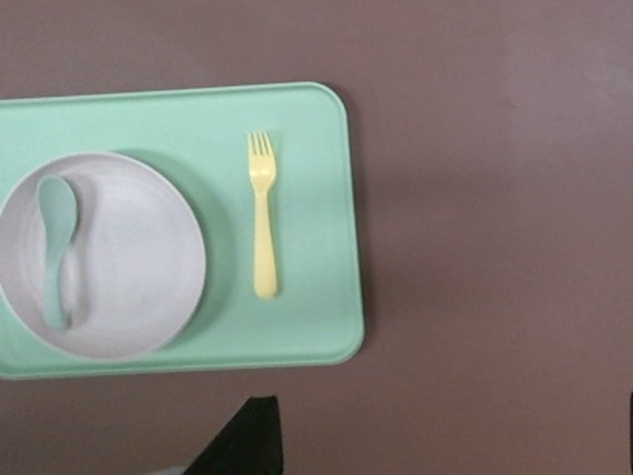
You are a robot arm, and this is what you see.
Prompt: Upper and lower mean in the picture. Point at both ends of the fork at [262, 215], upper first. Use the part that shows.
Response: [260, 132] and [265, 297]

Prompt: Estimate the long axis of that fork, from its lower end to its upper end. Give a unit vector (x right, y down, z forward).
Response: [-0.03, -0.98, -0.17]

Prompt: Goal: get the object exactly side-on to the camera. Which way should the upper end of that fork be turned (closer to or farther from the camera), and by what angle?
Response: Turn it 8° farther from the camera

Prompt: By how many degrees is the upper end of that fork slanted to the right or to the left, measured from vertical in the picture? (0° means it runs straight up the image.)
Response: 2° to the left

